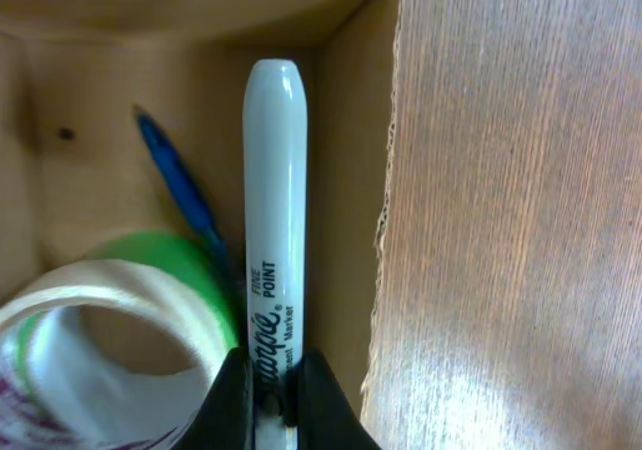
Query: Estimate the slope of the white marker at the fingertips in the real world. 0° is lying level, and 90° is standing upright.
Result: 4 degrees.
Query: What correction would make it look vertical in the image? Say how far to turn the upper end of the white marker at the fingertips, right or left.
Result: Turn it left by 1 degree.
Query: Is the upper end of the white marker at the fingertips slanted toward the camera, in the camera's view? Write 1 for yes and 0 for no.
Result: 1
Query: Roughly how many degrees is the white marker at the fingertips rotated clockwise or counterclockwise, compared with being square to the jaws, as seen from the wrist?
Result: 0 degrees.
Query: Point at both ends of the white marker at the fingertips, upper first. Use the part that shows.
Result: [277, 60] and [273, 449]
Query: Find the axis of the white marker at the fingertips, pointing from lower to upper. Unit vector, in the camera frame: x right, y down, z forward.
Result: [0.03, -0.98, -0.20]
